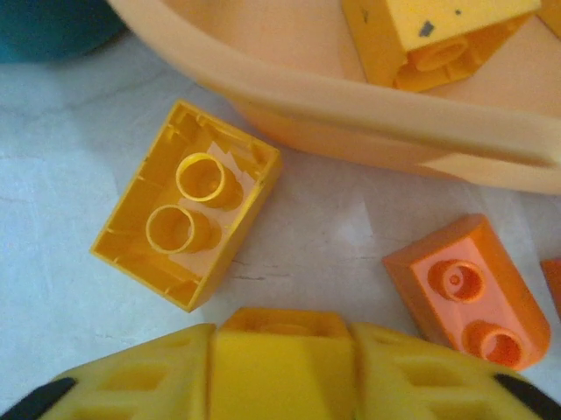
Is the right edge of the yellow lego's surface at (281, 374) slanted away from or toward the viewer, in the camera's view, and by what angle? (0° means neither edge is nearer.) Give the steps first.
Normal (right, down, forward): [0.03, -0.18, -0.98]
Result: Away from the viewer by 2°
